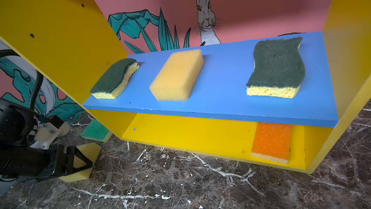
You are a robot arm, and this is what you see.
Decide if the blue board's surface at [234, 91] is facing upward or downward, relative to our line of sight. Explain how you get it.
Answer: Normal (right, down, forward): (-0.35, -0.71, -0.61)
Result: Upward
